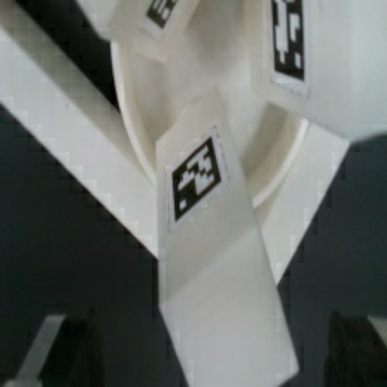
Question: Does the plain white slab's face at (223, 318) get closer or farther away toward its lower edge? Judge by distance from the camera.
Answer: farther away

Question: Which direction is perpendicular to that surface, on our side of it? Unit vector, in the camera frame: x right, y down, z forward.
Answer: x=0.01, y=0.36, z=-0.93

